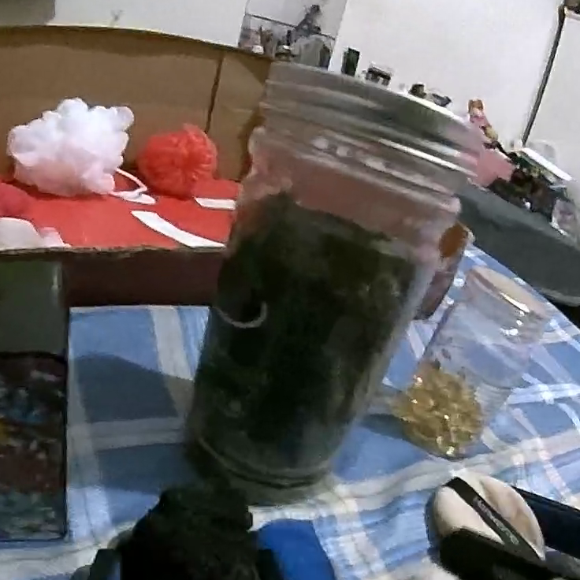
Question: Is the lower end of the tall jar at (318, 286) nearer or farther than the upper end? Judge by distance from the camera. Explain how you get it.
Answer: Ends: lower (243, 490); upper (381, 83)
Axis, upper to lower (right, down, forward): x=-0.28, y=0.88, z=0.38
Result: farther

